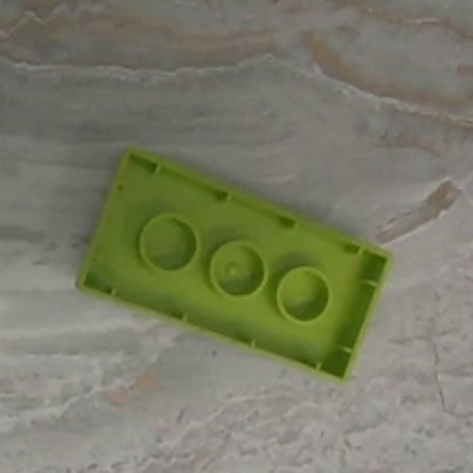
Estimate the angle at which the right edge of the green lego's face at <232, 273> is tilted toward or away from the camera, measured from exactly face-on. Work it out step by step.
Normal (right, down, forward): [0.18, 0.03, -0.98]
Result: 10 deg away

